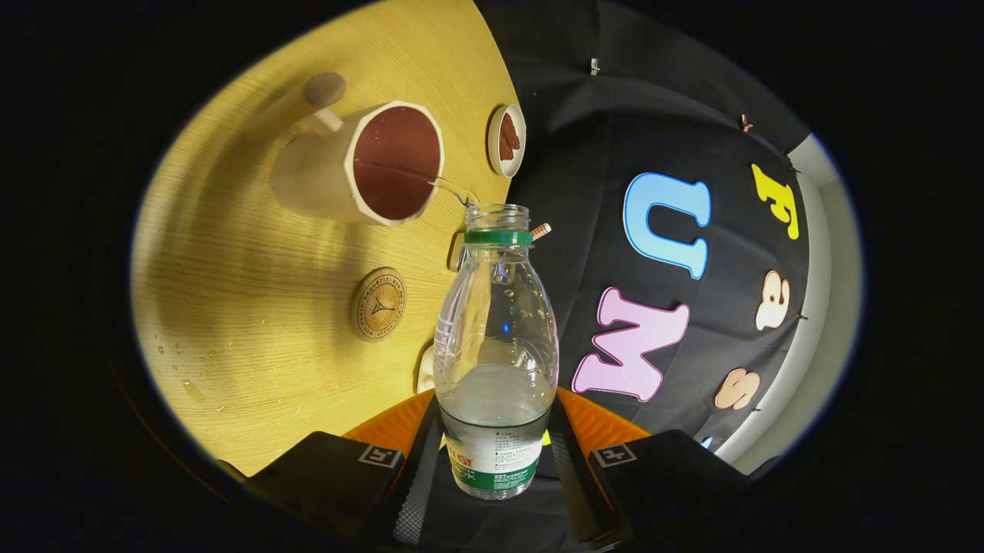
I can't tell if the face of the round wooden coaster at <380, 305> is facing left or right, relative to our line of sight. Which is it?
right
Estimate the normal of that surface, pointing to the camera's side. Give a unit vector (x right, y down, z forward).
[0.93, 0.05, -0.36]
